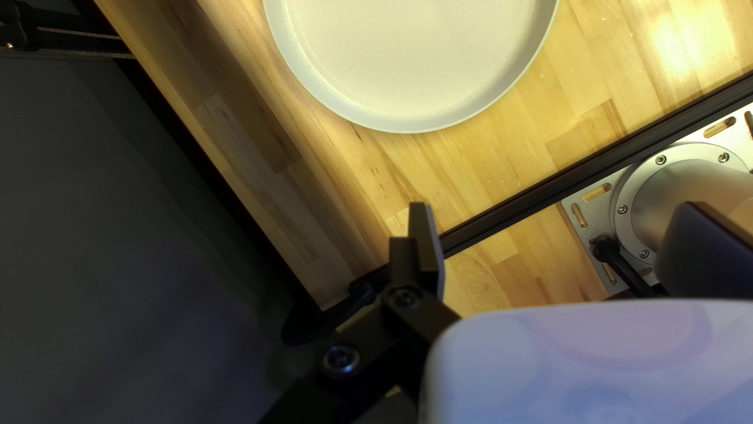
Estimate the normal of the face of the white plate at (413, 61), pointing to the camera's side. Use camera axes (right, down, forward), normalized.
[-0.07, 0.30, -0.95]

